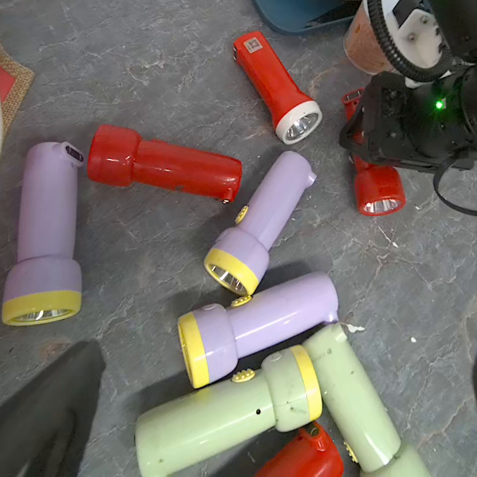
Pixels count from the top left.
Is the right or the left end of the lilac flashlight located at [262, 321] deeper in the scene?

Right

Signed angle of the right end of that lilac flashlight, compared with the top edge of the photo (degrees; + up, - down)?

24

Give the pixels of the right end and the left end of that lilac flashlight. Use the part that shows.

[334, 288] and [183, 356]

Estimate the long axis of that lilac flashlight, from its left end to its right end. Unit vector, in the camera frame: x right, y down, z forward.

x=0.92, y=-0.26, z=0.31

